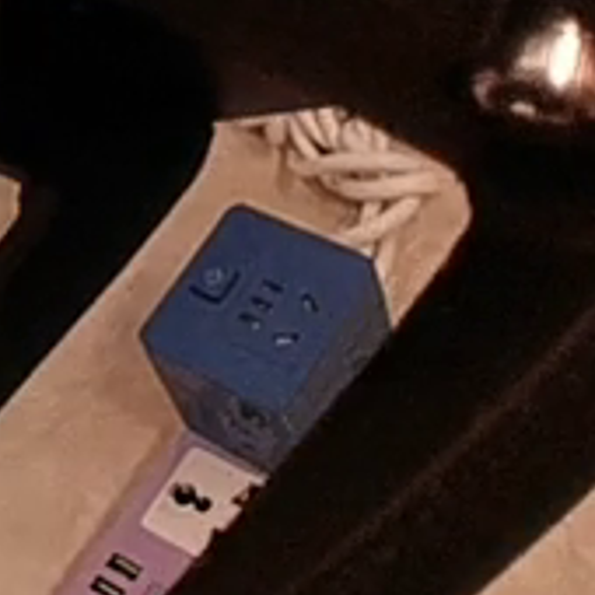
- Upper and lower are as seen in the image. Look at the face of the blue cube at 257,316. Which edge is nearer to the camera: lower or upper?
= the lower edge
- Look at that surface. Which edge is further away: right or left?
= the left edge
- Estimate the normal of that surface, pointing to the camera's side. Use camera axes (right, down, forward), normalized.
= x=-0.25, y=-0.47, z=-0.85
